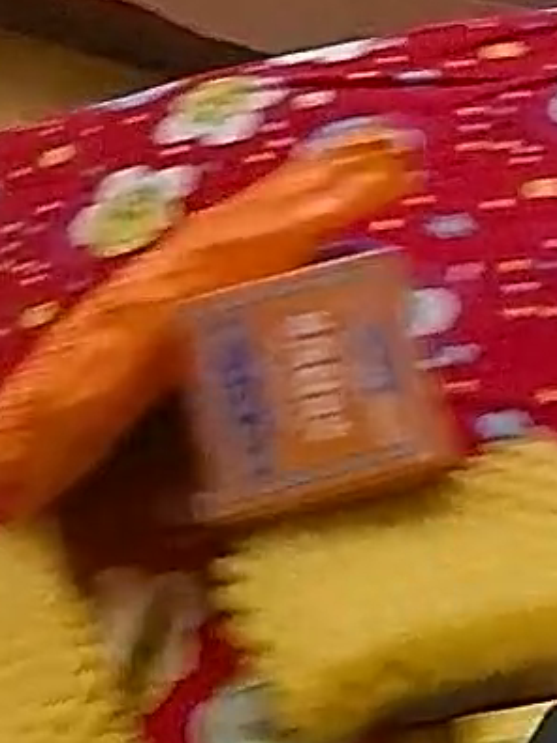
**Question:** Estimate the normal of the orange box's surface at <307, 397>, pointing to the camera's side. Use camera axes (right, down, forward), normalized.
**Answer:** x=-0.15, y=-0.25, z=-0.96

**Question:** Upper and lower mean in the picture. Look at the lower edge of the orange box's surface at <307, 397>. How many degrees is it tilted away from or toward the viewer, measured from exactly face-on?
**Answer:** 13° toward the viewer.

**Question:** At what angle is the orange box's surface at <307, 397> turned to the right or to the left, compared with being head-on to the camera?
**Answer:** 8° to the left.

